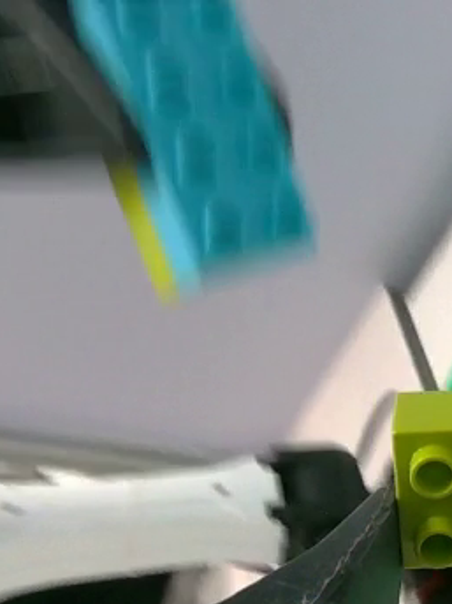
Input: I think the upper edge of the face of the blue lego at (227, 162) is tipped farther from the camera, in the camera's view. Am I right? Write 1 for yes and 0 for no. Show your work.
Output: Normal (right, down, forward): x=0.24, y=-0.13, z=-0.96
Result: 1
